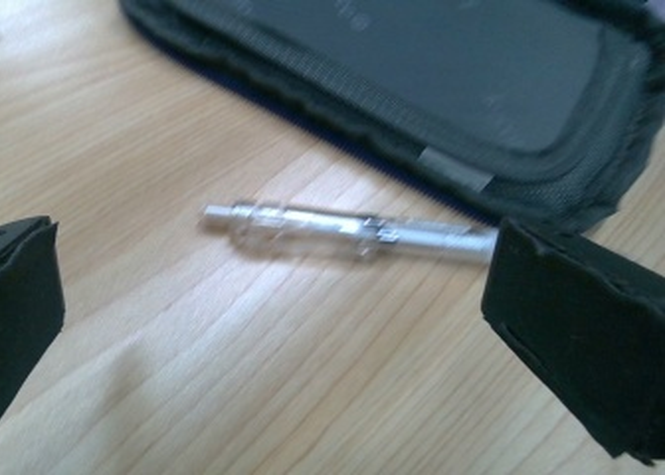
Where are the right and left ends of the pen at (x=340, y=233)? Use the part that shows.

(x=495, y=243) and (x=203, y=225)

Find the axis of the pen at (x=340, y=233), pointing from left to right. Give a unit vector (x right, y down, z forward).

(0.98, 0.06, 0.17)

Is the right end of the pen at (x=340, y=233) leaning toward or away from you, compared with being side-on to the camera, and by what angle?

12° away

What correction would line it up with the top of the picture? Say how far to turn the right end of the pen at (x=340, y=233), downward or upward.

Turn it 3° up

